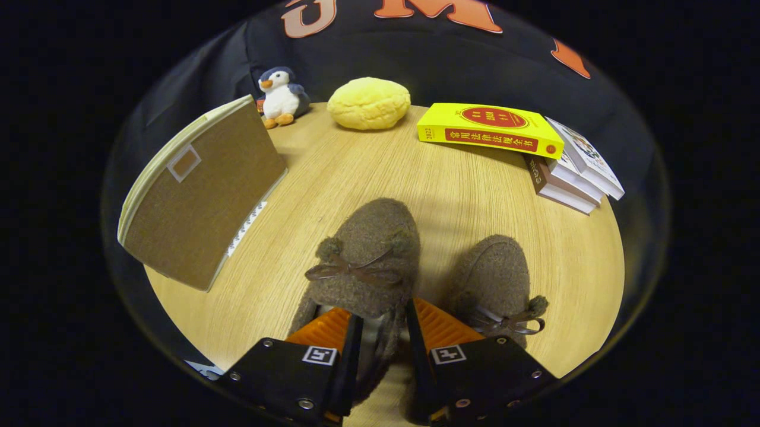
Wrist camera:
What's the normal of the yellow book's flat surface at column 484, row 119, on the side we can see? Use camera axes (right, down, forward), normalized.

x=-0.29, y=-0.60, z=-0.75

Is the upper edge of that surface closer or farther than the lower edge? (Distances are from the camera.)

farther

